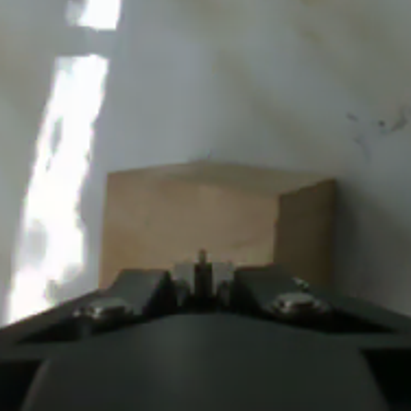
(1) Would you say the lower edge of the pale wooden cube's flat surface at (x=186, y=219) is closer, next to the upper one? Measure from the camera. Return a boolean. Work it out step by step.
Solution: Normal (right, down, forward): (-0.39, 0.14, -0.91)
Result: false
